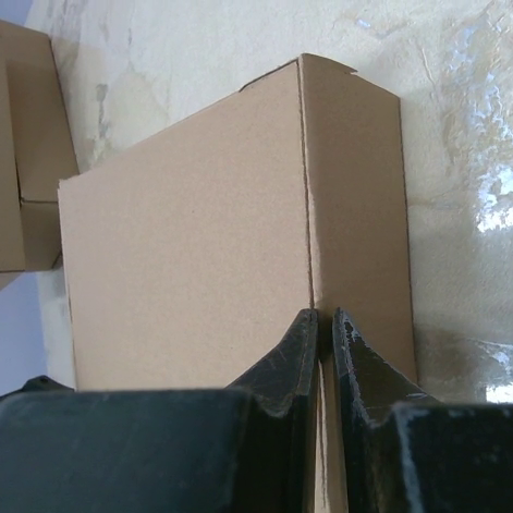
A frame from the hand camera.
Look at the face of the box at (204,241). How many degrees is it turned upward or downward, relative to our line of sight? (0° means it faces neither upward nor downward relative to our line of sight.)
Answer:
2 deg down
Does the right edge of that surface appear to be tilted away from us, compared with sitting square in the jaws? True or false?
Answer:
false
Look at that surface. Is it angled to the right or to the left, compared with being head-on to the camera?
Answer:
left
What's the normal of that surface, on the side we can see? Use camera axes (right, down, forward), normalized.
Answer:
[-0.77, 0.04, -0.64]
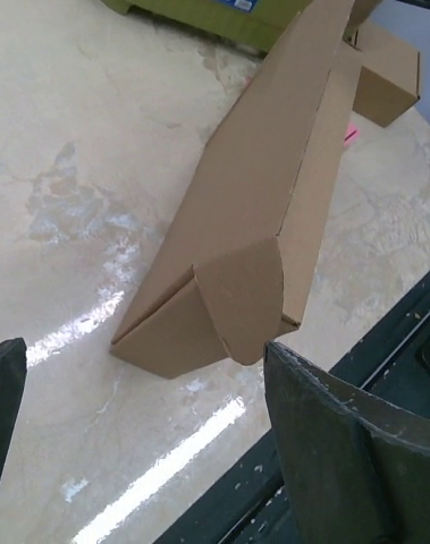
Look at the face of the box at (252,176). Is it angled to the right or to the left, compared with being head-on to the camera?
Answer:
left
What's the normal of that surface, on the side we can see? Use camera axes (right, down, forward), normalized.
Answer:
[-0.83, -0.49, -0.28]
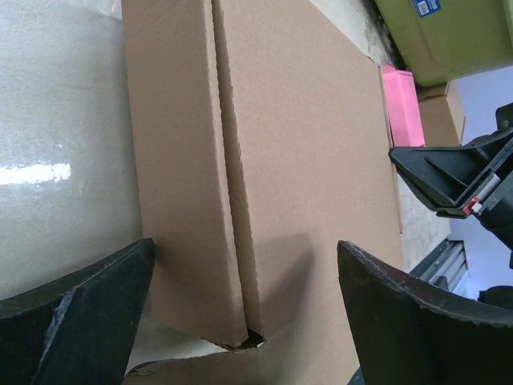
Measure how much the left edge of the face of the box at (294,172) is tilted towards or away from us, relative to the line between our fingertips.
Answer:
52 deg towards
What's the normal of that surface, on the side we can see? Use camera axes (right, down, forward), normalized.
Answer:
[0.79, -0.12, -0.60]
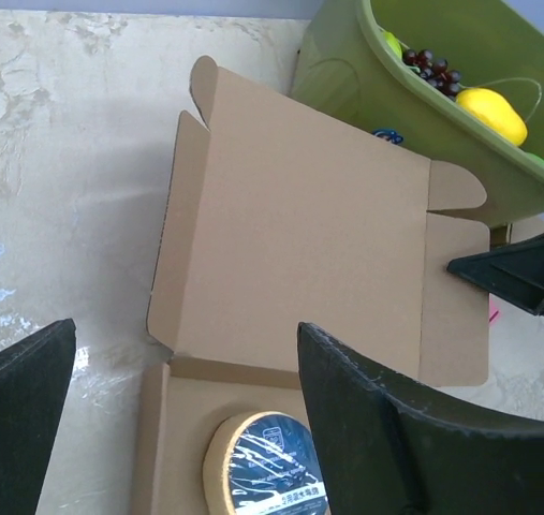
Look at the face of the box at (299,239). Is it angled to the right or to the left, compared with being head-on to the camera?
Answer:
right
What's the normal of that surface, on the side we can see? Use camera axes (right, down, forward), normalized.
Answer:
[0.53, -0.13, -0.84]
